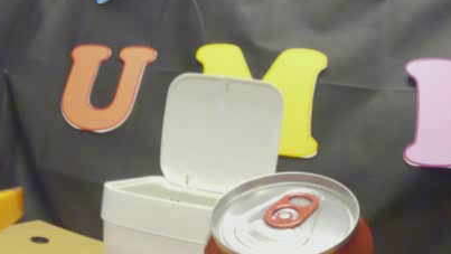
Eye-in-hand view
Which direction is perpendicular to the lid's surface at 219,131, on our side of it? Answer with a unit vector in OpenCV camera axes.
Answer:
x=-0.23, y=-0.01, z=-0.97
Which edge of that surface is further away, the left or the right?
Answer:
left
